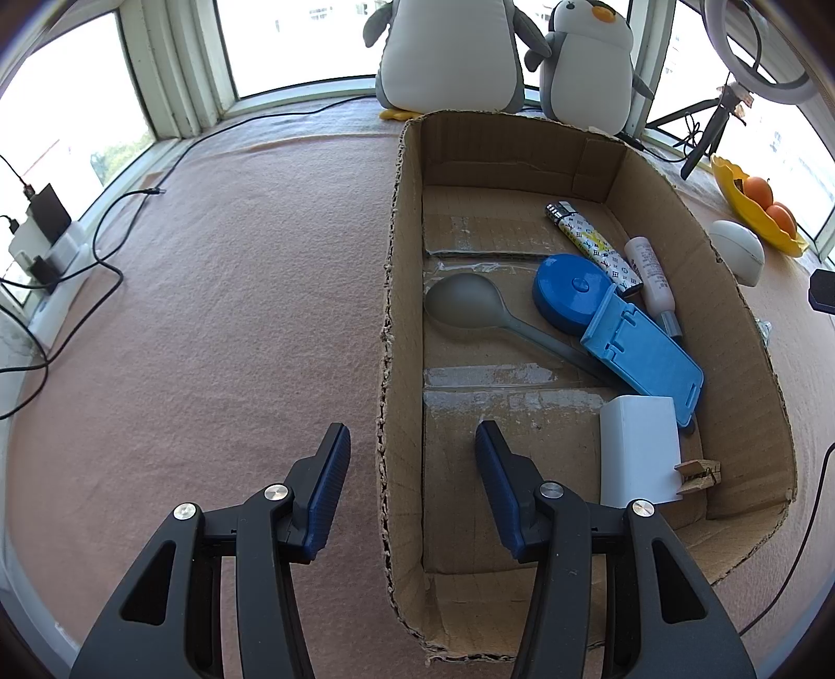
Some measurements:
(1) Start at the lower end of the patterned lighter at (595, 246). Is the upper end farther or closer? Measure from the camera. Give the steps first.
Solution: Ends: upper (549, 203); lower (637, 293)
Axis, lower to upper (right, down, forward): x=-0.39, y=-0.77, z=0.51
Result: farther
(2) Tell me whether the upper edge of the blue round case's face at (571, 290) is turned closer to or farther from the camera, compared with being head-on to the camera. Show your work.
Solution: Normal (right, down, forward): x=-0.08, y=-0.48, z=-0.87
Result: farther from the camera
